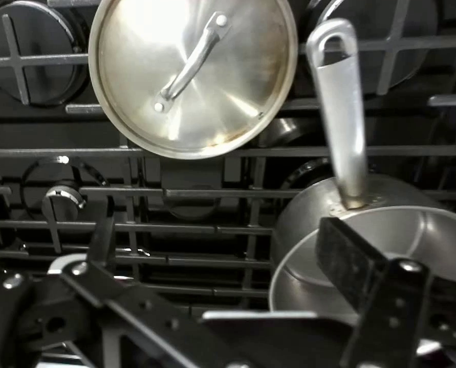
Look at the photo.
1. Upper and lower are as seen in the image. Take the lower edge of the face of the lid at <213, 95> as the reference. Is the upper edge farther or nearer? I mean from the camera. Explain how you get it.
Normal (right, down, forward): (0.05, 0.43, -0.90)
Result: nearer
